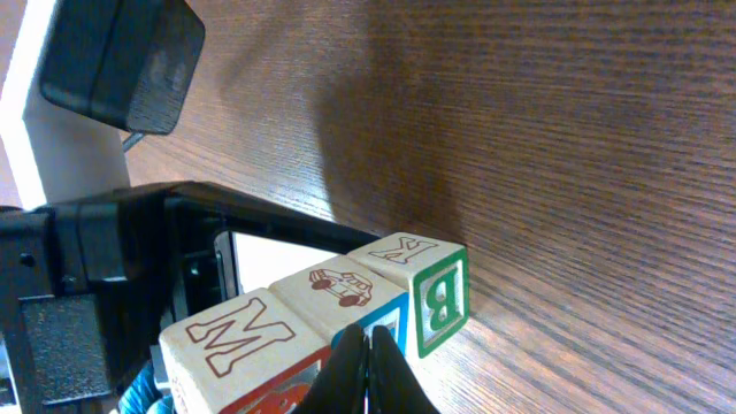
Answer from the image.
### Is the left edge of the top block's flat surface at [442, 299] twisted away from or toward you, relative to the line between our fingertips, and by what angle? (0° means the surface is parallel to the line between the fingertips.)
Toward by 43°

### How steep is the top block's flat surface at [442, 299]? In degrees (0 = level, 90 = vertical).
90°

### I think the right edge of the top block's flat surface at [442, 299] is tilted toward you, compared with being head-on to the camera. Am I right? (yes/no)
No

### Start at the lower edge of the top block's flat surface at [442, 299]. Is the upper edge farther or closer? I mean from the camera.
Closer

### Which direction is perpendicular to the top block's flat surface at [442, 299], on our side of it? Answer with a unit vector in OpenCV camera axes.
[0.69, 0.08, -0.72]

